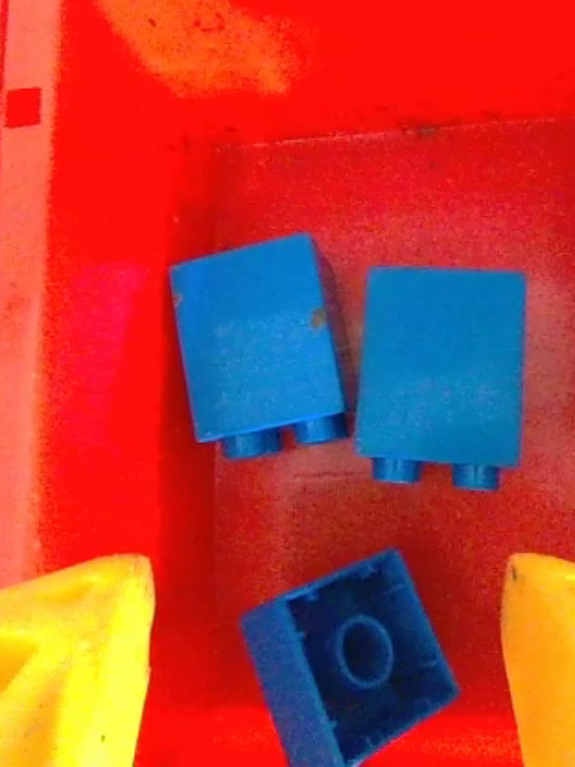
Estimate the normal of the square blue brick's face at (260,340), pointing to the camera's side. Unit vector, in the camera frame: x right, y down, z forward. [-0.22, -0.08, -0.97]
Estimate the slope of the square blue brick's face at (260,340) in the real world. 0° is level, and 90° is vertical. 1 degree
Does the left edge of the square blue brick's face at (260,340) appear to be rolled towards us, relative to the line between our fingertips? no
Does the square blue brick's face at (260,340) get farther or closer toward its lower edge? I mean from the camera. closer
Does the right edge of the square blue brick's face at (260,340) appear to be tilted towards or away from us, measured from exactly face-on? towards
